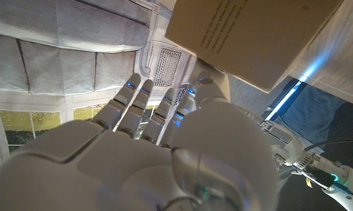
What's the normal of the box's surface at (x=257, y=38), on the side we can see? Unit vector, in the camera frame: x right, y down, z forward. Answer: x=-0.56, y=0.12, z=-0.82
